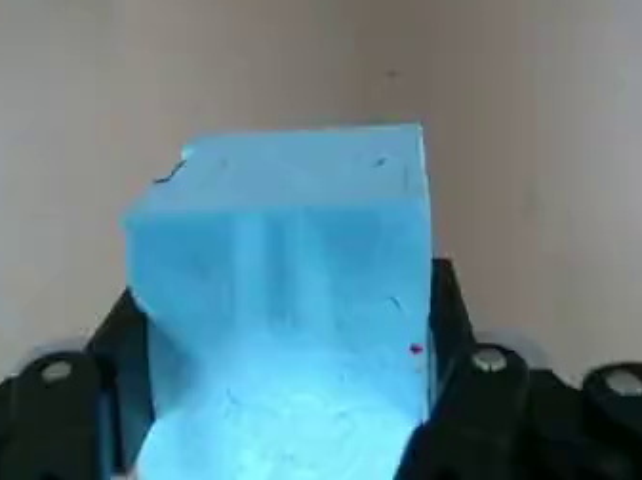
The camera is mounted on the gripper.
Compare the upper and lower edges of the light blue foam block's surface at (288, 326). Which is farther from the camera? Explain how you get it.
Normal (right, down, forward): [-0.08, 0.32, -0.94]
Result: the lower edge
